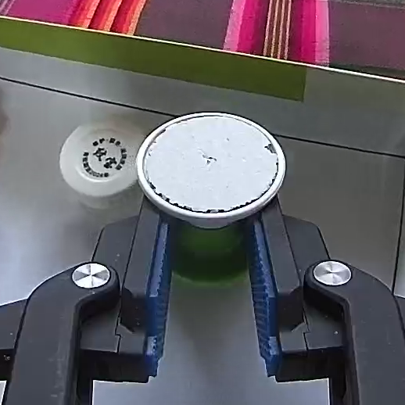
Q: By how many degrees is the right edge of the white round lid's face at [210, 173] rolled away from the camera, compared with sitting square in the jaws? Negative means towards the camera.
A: -3
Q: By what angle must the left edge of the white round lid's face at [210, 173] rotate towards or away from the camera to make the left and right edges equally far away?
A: turn it towards the camera by 2°
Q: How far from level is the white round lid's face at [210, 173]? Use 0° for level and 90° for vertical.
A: 9°
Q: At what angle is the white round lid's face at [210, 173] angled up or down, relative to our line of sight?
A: up by 37°
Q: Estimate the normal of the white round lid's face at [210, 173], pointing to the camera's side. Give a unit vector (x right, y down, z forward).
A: [-0.05, -0.55, -0.83]
